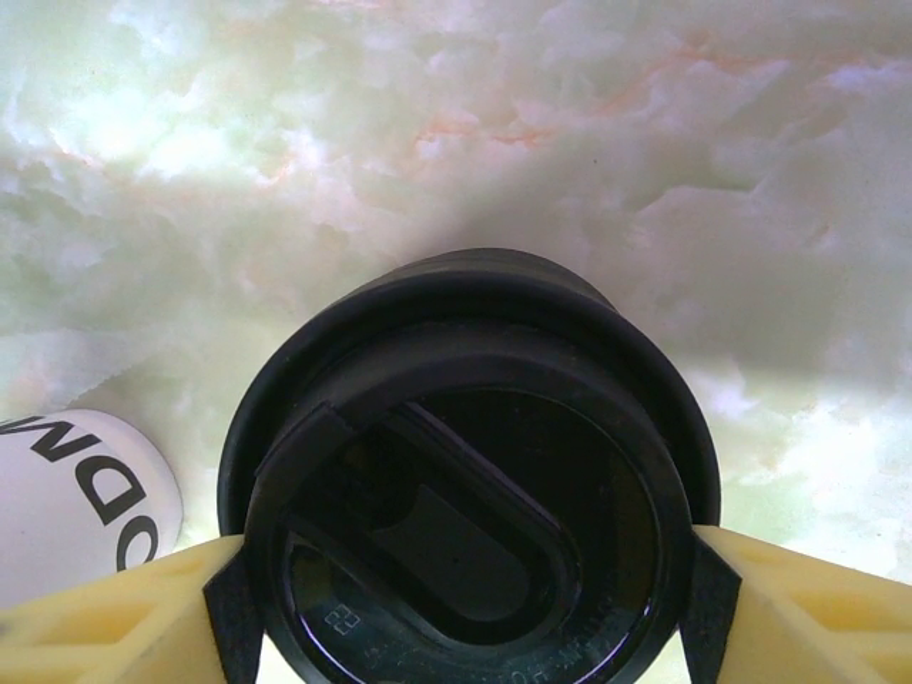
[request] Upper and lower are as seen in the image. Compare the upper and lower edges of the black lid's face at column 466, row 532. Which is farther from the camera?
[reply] the lower edge
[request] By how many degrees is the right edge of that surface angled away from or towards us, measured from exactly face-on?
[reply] 1 deg away from us
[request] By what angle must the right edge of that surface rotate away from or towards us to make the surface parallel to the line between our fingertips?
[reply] turn it 1 deg towards us
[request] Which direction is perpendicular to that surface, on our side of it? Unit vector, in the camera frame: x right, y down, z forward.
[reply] (0.00, 0.23, -0.97)
